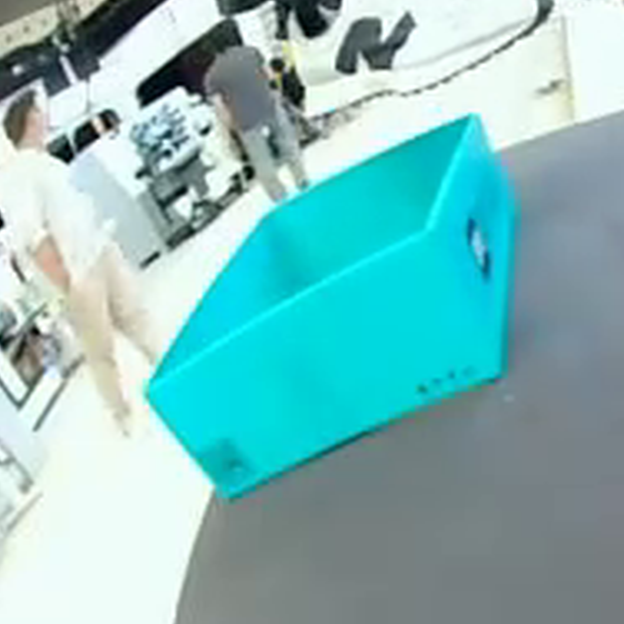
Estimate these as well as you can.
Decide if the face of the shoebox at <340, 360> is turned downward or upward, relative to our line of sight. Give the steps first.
Normal (right, down, forward): x=-0.21, y=0.51, z=-0.83
Result: Down.
